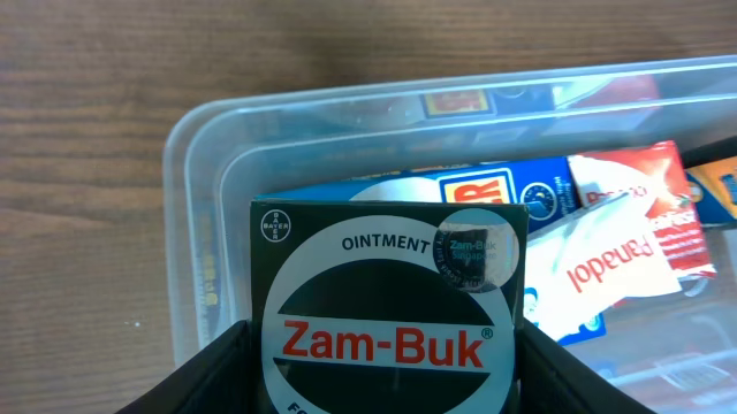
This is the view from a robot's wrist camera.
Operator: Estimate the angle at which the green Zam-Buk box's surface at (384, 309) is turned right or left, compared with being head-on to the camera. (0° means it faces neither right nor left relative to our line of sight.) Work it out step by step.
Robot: Normal (right, down, forward): (-0.12, -0.06, -0.99)
Result: 5° left.
